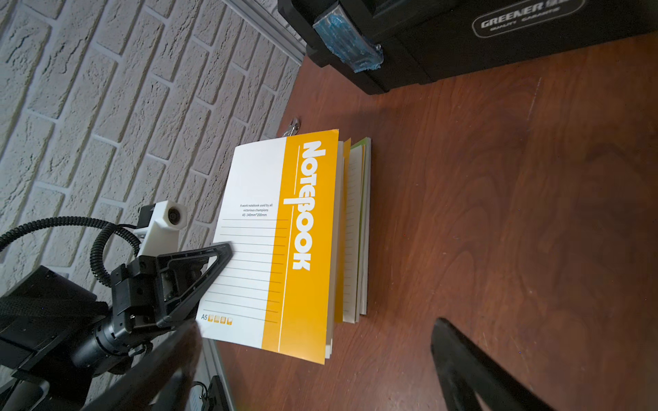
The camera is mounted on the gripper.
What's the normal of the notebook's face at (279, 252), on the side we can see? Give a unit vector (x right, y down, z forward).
(-0.35, -0.29, -0.89)
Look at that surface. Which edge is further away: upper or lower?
Upper
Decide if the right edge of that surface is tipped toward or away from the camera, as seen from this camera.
Toward
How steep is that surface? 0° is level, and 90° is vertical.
27°
